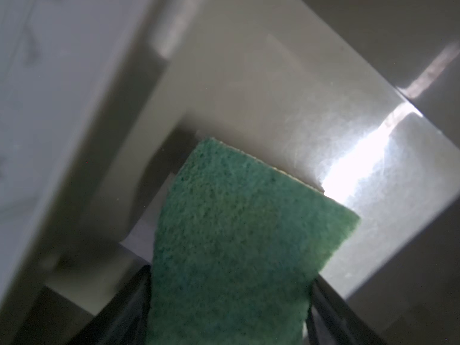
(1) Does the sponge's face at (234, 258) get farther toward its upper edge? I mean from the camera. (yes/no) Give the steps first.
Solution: Normal (right, down, forward): x=-0.01, y=0.11, z=-0.99
Result: No.
